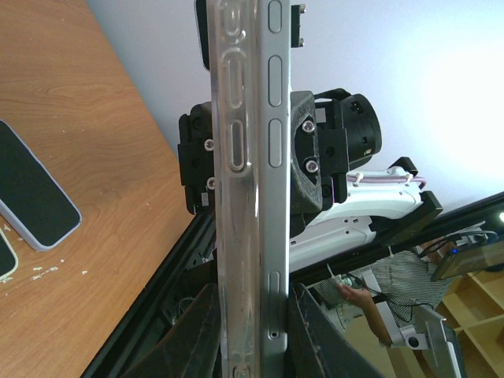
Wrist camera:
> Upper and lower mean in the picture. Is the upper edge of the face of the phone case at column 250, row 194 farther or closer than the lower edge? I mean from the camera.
closer
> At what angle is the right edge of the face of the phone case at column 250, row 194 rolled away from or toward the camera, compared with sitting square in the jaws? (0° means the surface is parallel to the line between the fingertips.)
toward by 6 deg
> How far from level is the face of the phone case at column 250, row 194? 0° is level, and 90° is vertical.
86 deg
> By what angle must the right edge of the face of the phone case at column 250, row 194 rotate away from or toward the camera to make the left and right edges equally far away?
turn it away from the camera by 7 deg
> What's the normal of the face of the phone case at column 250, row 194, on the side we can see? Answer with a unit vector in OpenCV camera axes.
[-0.11, 0.16, -0.98]
